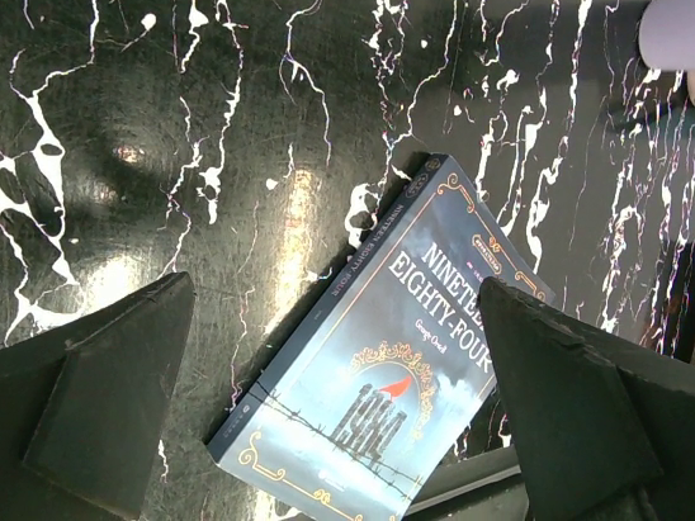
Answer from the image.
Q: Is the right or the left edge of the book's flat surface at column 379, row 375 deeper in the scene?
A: right
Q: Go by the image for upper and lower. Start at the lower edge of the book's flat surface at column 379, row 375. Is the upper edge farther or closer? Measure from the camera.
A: closer
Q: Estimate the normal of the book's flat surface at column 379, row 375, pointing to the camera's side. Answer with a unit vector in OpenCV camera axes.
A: x=0.55, y=0.21, z=-0.81
